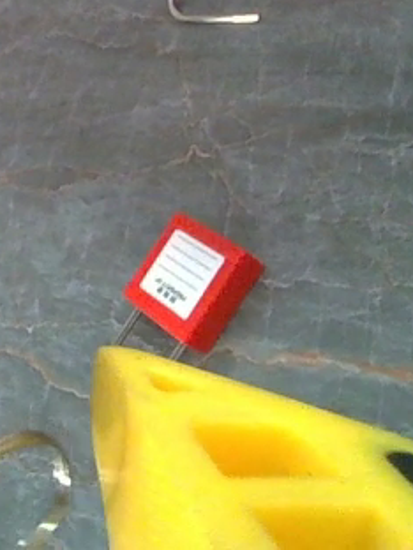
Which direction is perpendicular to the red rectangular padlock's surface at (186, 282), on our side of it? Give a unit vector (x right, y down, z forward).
(-0.43, -0.27, -0.86)

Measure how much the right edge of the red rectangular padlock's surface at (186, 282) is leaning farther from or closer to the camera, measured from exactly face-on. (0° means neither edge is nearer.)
28° closer

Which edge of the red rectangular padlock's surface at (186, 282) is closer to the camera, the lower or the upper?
Lower

